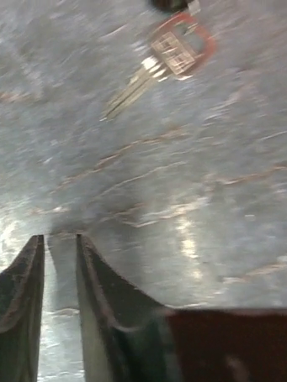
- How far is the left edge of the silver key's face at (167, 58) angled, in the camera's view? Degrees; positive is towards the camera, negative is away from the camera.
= 6
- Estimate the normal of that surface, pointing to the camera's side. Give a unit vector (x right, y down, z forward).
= [0.05, 0.03, -1.00]
